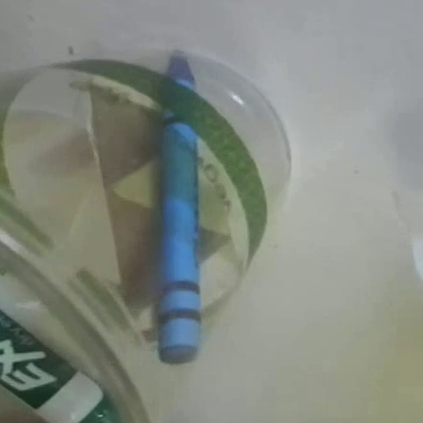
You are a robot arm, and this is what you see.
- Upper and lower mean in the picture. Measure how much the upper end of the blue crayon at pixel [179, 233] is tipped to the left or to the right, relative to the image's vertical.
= 0 degrees.
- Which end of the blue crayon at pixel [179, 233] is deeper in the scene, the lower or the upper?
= The upper end.
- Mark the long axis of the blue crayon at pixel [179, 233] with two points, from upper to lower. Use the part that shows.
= [178, 102] and [179, 363]
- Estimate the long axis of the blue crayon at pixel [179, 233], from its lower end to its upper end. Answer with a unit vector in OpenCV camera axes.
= [-0.02, -0.85, 0.53]
